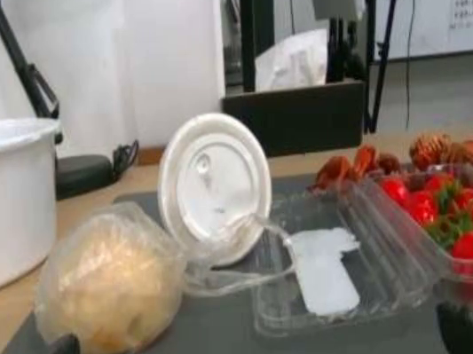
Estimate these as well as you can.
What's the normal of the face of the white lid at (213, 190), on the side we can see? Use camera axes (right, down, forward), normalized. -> (0.22, -0.14, -0.97)
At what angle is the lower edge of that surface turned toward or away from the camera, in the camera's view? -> Toward by 7 degrees.
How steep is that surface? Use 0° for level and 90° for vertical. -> 73 degrees.
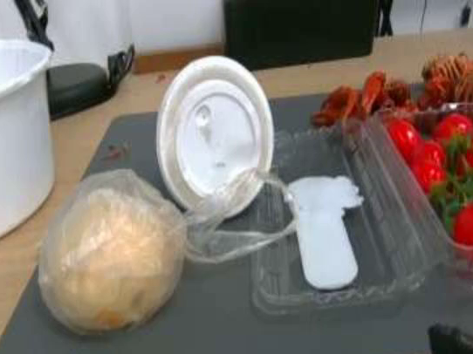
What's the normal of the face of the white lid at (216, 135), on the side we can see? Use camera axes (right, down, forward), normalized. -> (0.22, 0.04, -0.97)
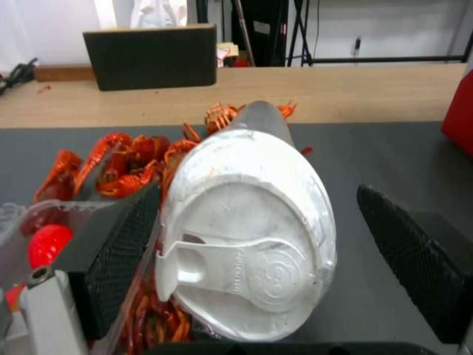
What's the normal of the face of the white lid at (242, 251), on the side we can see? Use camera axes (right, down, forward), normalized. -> (-0.13, 0.34, -0.93)
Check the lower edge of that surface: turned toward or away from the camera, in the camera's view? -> Away.
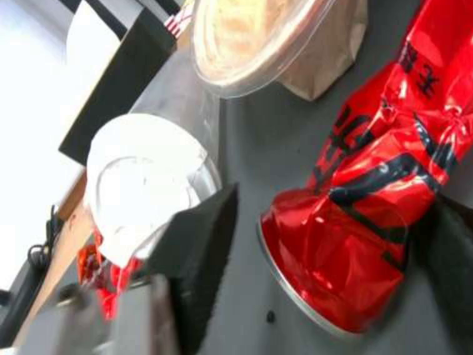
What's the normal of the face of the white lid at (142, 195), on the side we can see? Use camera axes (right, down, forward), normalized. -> (-0.12, 0.53, -0.84)
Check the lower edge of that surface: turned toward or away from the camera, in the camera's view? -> Away.
